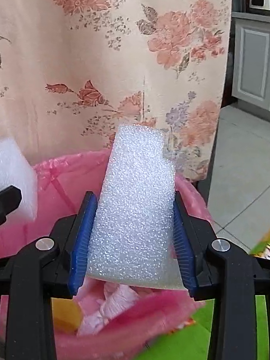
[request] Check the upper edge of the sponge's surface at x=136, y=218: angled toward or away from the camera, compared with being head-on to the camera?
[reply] Away.
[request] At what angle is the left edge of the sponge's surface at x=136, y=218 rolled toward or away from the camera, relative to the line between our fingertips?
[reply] 5 deg toward.
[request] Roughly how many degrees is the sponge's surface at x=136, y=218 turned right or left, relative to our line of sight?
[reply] 6 deg right.
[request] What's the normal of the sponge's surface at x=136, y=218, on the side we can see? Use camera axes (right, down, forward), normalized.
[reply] (0.10, -0.44, -0.89)
